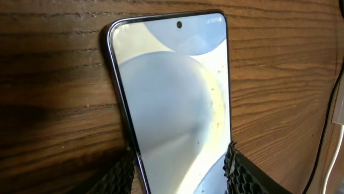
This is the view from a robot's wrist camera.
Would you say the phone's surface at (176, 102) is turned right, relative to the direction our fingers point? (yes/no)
yes

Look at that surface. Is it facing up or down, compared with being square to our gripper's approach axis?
up

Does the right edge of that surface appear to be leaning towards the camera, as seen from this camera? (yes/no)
no

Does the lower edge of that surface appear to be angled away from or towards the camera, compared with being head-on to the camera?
away

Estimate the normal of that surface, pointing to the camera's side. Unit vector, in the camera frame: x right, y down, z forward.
[0.54, 0.20, -0.82]

